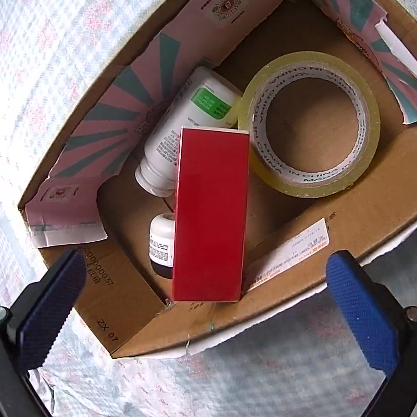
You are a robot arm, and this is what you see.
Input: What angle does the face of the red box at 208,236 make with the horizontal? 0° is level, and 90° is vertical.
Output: 35 deg
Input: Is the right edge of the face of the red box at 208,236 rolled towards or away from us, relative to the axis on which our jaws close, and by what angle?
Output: away by 6 deg
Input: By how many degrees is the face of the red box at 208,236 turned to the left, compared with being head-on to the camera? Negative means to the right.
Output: -7
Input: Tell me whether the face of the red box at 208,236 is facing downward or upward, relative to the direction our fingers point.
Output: up
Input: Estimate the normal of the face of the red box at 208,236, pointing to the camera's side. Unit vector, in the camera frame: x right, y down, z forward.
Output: [0.12, 0.04, -0.99]
